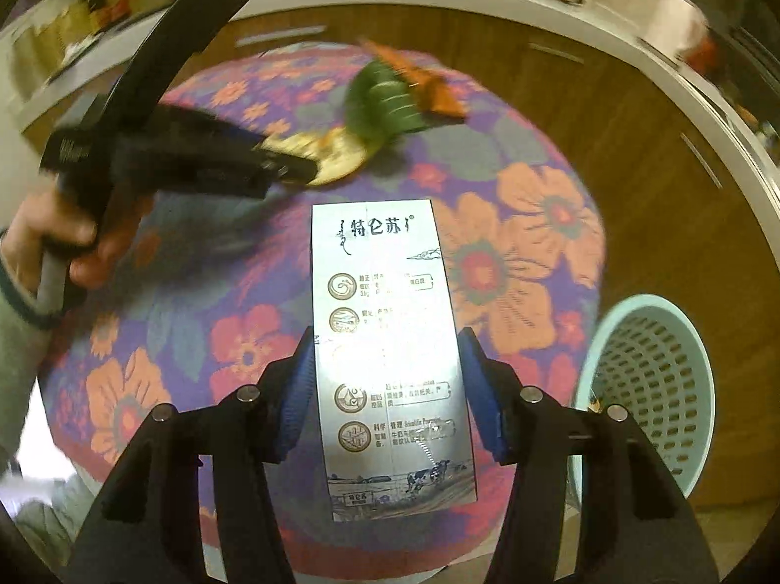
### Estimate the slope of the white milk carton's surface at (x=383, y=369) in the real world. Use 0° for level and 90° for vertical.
5°

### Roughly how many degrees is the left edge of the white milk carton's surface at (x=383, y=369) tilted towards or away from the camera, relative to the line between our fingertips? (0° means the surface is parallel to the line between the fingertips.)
Towards the camera by 4°

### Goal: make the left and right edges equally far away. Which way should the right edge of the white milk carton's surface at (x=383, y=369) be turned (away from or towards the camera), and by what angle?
Turn it towards the camera by 2°

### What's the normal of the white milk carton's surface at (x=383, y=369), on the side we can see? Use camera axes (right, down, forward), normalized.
(0.06, -0.32, -0.95)

